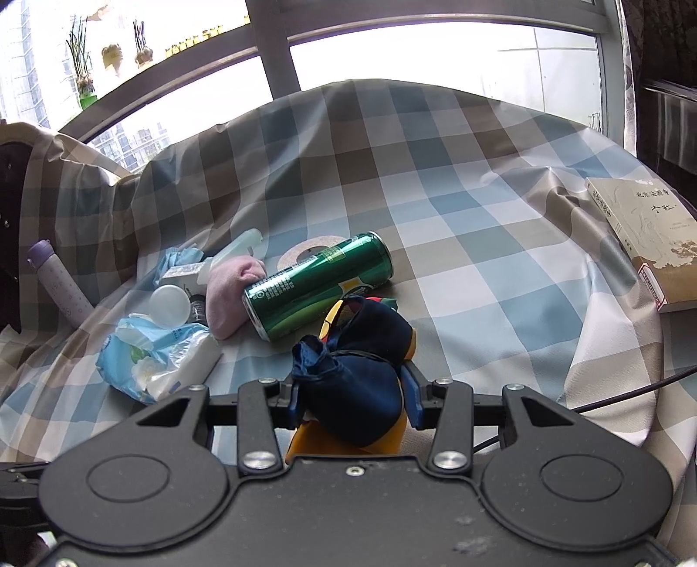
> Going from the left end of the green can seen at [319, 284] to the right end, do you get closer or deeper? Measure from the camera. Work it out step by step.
Ends: right [386, 247]; left [252, 321]
Axis, left to right (right, down, forward): [0.84, -0.47, 0.26]
Result: Deeper.
